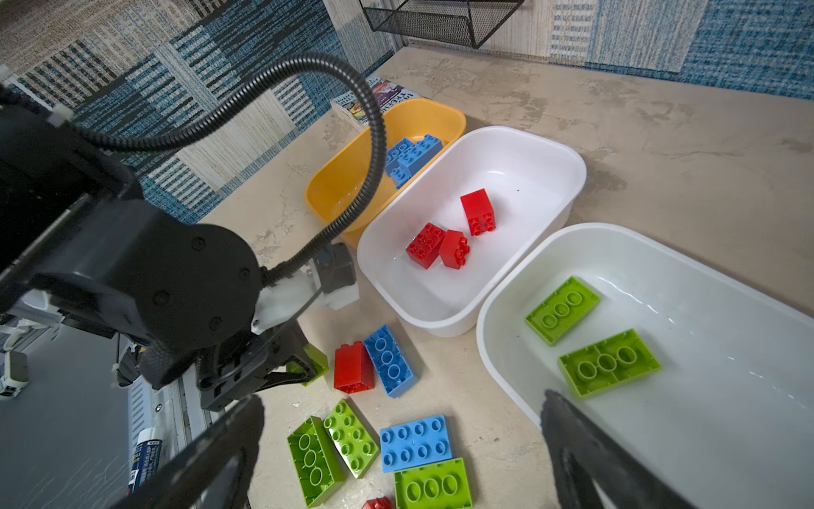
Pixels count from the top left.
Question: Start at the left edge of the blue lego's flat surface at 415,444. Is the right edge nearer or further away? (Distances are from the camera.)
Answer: nearer

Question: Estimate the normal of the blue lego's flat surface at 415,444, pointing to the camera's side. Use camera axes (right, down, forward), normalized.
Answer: [-0.34, -0.56, -0.75]

